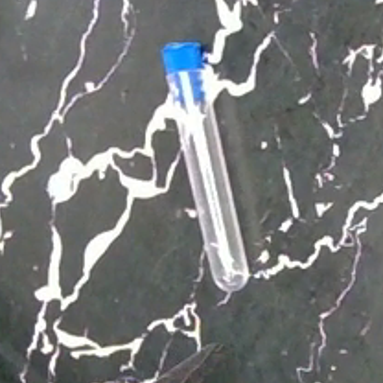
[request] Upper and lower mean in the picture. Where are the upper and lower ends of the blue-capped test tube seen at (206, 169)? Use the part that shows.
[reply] (179, 42) and (232, 291)
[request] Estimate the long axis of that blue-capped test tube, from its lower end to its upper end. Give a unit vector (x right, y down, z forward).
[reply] (-0.20, -0.98, -0.01)
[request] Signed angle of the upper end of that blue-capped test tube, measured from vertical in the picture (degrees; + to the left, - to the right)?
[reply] 12
